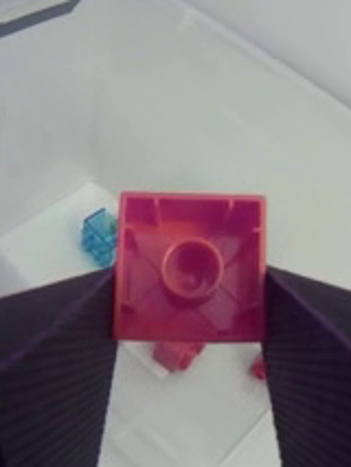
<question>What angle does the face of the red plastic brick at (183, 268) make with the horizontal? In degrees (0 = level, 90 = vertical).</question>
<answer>31°</answer>
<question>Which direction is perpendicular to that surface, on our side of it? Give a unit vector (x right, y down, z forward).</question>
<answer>(-0.02, -0.11, -0.99)</answer>
